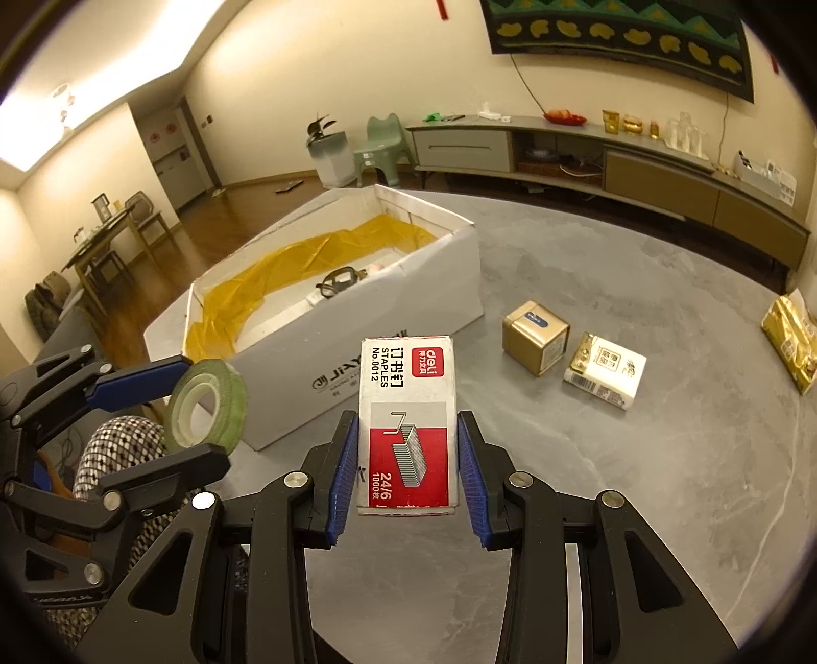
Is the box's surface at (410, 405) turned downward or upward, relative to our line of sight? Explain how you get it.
Normal (right, down, forward): x=-0.06, y=-0.44, z=-0.90
Result: upward

